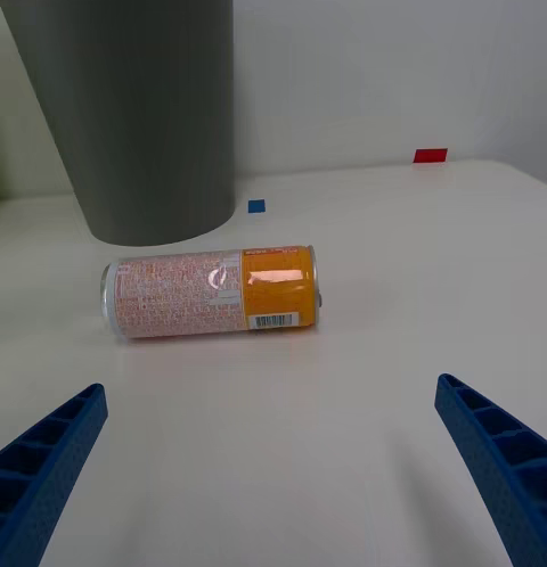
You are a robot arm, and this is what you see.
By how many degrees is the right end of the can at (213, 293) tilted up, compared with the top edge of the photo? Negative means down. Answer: 4
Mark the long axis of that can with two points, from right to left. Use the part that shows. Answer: (319, 285) and (101, 301)
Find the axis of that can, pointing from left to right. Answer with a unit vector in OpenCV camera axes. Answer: x=1.00, y=-0.07, z=0.01
